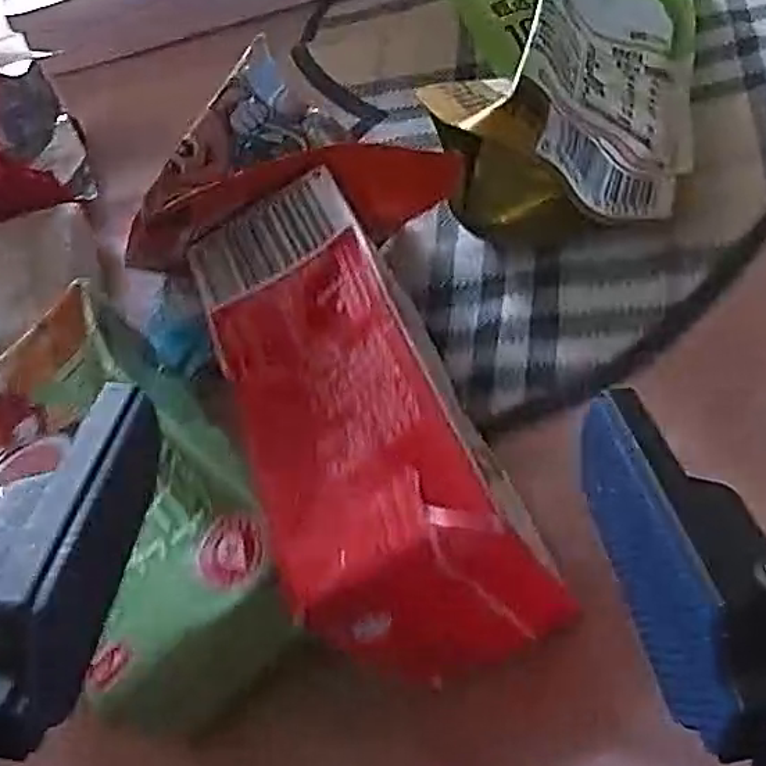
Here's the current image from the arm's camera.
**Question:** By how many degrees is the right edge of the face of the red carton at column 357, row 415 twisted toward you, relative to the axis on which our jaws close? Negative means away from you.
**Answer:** 26

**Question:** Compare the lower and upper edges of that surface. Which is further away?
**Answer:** The upper edge.

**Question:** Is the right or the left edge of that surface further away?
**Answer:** The left edge.

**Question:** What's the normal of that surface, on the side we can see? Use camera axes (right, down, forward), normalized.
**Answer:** [-0.42, -0.49, -0.76]

